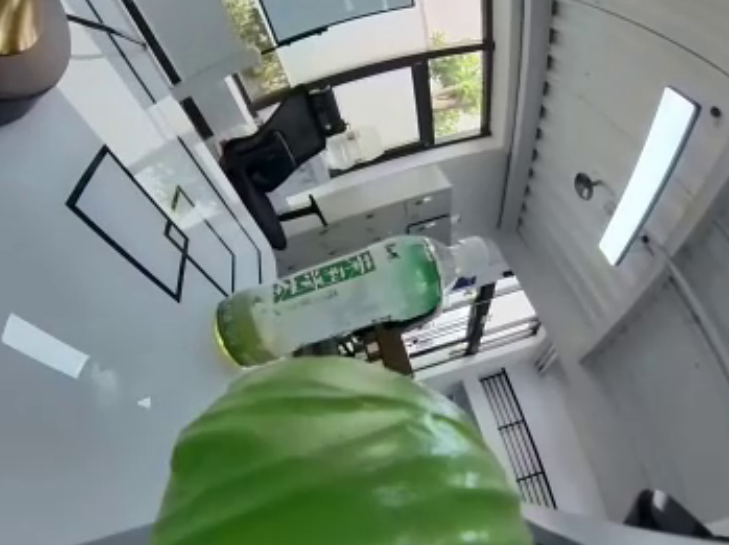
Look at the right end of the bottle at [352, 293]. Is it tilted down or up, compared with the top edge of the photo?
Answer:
up
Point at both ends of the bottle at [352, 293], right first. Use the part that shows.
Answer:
[489, 252] and [219, 339]
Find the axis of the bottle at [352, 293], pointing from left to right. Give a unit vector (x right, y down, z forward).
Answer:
[0.95, -0.30, 0.04]
